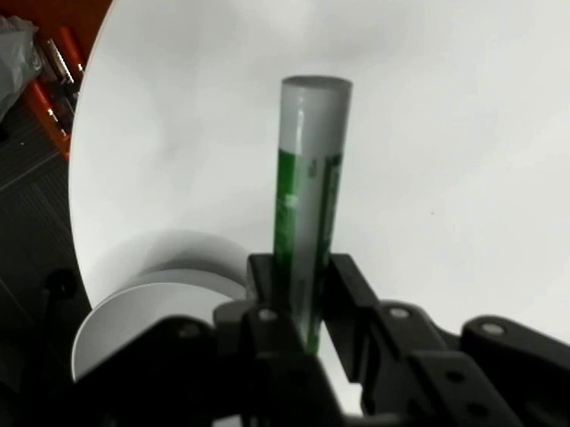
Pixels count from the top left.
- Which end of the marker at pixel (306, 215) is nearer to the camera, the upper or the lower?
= the upper end
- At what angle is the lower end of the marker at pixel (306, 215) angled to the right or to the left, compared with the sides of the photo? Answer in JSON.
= {"direction": "left", "degrees": 5}
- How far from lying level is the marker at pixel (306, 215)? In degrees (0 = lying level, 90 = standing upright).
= 1°
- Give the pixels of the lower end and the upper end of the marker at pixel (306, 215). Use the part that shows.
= (294, 351) and (319, 75)
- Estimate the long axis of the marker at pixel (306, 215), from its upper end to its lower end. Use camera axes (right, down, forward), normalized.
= [-0.07, 0.92, 0.39]
